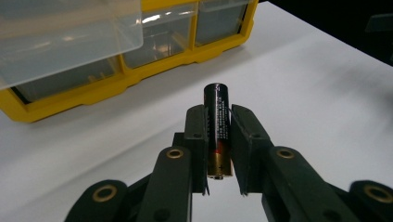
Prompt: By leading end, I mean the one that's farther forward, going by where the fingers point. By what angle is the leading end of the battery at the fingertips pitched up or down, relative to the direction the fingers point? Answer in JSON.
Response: {"direction": "up", "degrees": 45}

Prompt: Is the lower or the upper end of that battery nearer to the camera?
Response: Lower.

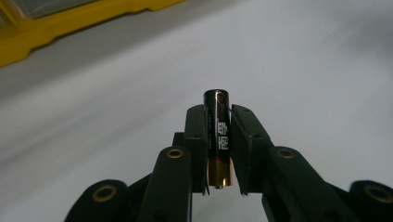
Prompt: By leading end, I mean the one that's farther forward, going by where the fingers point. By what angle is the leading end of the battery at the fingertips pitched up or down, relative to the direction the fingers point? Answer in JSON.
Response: {"direction": "up", "degrees": 57}

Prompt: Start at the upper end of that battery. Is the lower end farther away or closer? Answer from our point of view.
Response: Closer.

